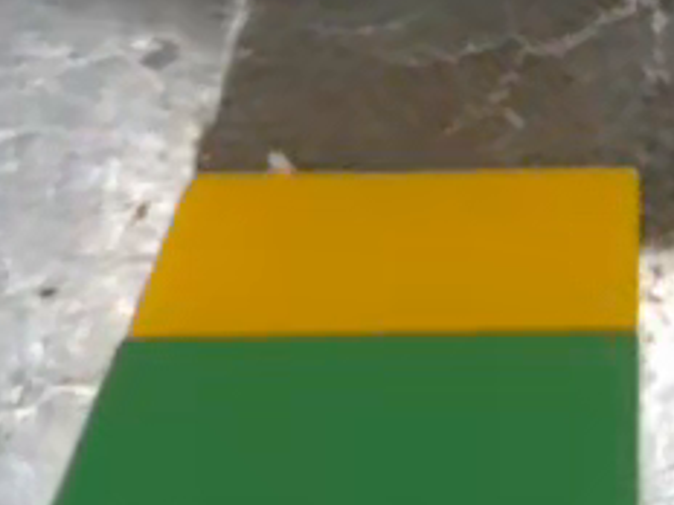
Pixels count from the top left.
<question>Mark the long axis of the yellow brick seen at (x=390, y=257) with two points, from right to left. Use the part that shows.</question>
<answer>(x=640, y=247) and (x=132, y=267)</answer>
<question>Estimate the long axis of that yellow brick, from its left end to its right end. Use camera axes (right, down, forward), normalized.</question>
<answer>x=1.00, y=-0.02, z=-0.01</answer>
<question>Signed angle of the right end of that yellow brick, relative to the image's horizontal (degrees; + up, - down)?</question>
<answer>2</answer>
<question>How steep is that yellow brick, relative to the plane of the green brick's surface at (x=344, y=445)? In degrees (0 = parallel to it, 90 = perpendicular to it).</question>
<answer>1°</answer>
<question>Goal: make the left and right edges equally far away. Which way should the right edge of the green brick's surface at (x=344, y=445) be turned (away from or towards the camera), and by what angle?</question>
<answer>Turn it away from the camera by 1°</answer>
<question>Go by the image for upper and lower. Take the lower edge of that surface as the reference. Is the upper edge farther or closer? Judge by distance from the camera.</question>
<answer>Farther</answer>
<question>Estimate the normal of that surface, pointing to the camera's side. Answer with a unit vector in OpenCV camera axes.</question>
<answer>x=-0.01, y=-0.84, z=-0.54</answer>
